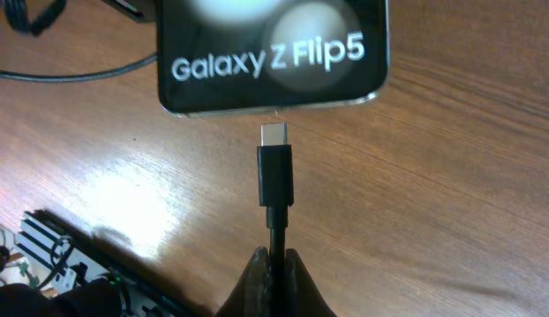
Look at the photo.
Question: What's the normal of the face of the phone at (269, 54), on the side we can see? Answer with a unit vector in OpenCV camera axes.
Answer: (-0.26, 0.02, -0.97)

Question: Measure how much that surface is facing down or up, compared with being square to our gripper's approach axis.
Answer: up by 24°

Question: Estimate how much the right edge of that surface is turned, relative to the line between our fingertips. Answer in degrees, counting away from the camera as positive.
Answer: -13

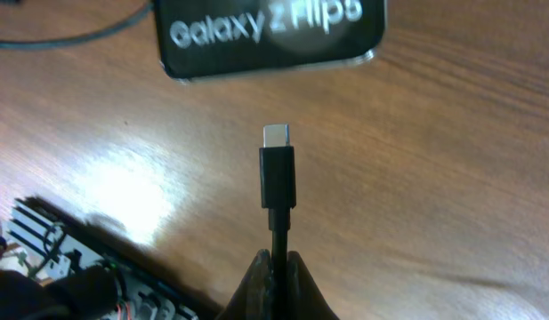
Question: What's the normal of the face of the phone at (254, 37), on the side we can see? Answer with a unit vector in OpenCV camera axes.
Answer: (-0.24, 0.20, -0.95)

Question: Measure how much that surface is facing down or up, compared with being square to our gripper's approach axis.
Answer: up by 12°

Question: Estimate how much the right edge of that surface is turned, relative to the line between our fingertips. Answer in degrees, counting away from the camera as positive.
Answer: -12

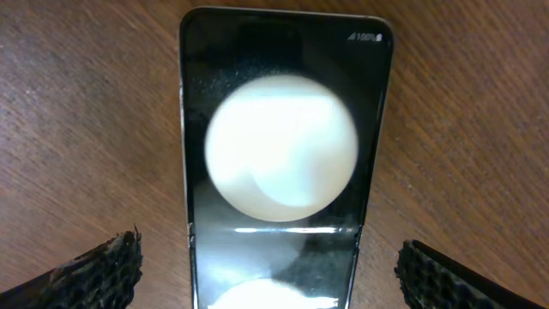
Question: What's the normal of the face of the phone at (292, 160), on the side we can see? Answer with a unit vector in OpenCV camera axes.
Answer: (0.04, 0.30, -0.95)

